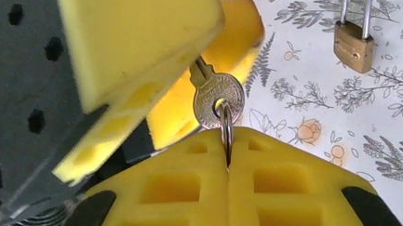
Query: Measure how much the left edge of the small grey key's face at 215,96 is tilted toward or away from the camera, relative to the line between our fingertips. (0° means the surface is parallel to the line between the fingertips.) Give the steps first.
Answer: Normal (right, down, forward): [-0.01, -0.04, -1.00]
Line between the fingertips: [1.00, -0.01, -0.06]
Result: Toward by 3 deg
